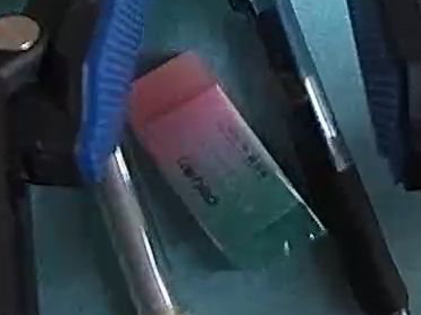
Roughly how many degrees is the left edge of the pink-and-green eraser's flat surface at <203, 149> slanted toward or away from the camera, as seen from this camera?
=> Toward by 1°.
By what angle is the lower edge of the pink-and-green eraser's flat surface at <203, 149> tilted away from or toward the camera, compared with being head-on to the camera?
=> 0°.
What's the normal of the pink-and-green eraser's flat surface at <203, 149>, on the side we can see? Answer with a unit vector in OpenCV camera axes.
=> x=0.03, y=0.02, z=-1.00
